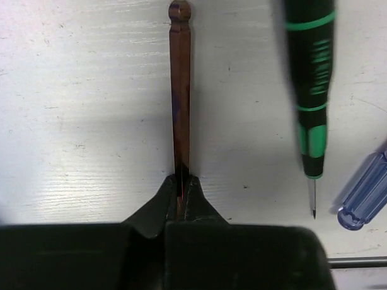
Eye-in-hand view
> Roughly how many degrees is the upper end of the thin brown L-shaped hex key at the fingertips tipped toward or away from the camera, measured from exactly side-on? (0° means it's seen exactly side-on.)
toward the camera by 35°
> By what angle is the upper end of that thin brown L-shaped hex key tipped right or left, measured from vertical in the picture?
left by 1°
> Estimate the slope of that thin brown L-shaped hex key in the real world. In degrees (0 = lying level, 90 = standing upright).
1°
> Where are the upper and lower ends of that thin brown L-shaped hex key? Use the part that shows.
(178,0) and (182,205)
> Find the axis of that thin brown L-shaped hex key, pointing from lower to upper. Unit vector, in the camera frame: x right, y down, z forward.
(0.02, -0.79, -0.61)
